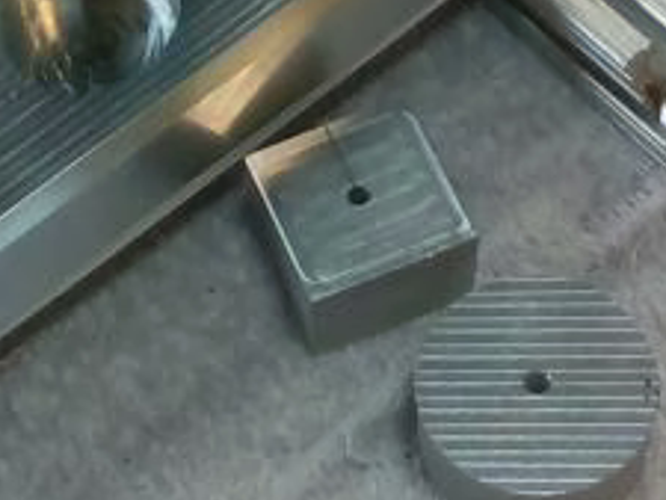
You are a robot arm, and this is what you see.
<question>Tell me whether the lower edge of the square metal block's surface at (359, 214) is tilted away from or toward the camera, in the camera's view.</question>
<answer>toward</answer>
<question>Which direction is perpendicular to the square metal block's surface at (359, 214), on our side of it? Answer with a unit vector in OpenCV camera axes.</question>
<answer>x=-0.07, y=-0.45, z=-0.89</answer>
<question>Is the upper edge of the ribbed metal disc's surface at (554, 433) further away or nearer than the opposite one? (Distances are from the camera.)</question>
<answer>further away</answer>
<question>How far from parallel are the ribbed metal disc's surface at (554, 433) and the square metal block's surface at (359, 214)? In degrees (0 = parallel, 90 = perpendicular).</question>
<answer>1°</answer>
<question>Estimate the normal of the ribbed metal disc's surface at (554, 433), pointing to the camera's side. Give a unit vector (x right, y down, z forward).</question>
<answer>x=-0.09, y=-0.45, z=-0.89</answer>
